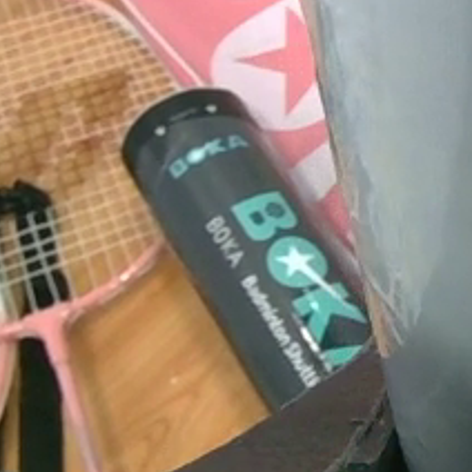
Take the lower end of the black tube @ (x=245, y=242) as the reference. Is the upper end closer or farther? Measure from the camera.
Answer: Farther
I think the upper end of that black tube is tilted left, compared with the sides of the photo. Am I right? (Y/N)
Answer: Y
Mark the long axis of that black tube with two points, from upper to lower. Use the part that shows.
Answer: (x=162, y=99) and (x=326, y=380)
